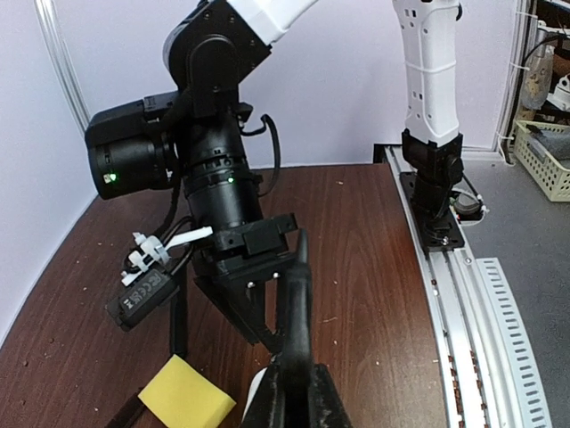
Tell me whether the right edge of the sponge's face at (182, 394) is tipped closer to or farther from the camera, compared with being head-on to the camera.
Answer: Closer
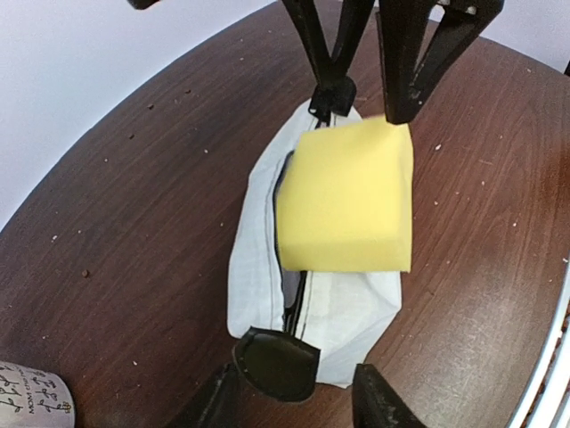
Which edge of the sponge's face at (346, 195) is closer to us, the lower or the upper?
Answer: Lower
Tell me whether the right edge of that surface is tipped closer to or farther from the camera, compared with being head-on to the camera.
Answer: Closer
